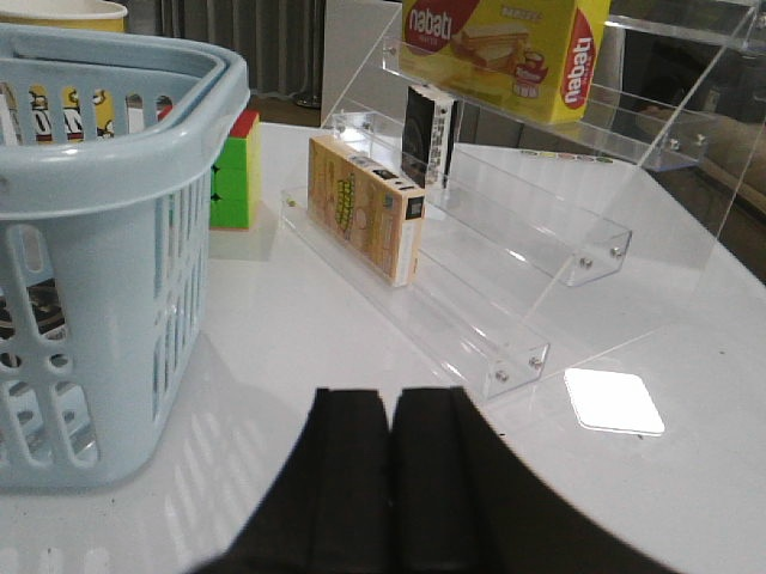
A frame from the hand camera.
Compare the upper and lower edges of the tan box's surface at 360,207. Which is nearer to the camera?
The upper edge

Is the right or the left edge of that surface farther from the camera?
The left edge

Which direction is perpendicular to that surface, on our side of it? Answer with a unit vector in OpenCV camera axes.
[-0.82, 0.21, -0.53]

